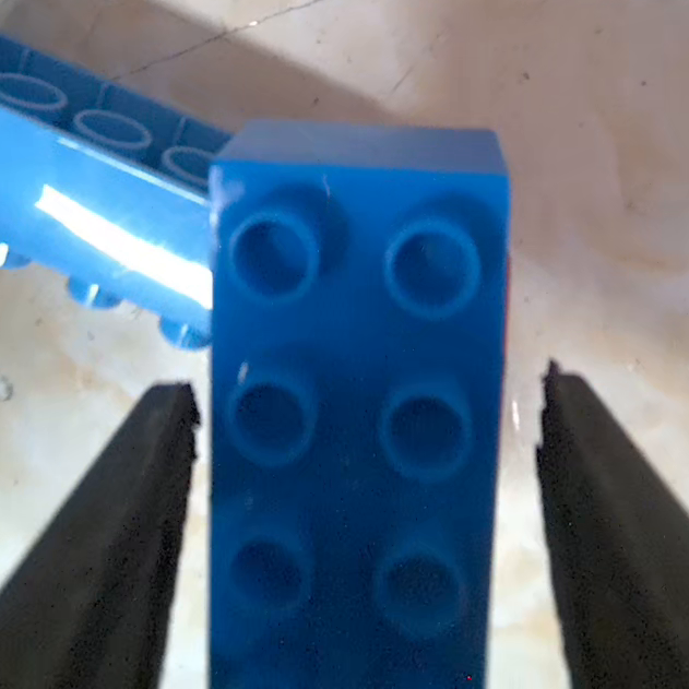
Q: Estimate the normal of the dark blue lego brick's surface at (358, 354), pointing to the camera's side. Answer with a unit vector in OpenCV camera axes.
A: x=-0.05, y=0.44, z=-0.90
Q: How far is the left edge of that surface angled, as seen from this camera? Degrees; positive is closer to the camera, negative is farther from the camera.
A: -2
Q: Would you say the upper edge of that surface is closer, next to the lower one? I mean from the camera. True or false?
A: true
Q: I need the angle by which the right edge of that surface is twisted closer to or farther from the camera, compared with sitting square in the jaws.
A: closer to the camera by 2 degrees
